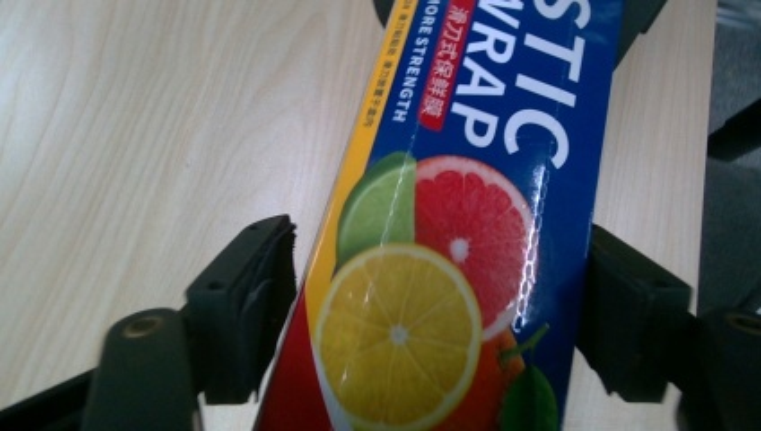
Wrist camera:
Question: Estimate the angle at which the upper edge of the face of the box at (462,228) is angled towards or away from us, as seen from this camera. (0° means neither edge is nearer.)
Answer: away by 8 degrees

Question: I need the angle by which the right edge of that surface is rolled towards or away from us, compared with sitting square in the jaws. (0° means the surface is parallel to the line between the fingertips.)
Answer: away by 3 degrees

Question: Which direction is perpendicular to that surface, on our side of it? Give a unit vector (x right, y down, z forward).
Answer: x=0.06, y=-0.17, z=-0.98

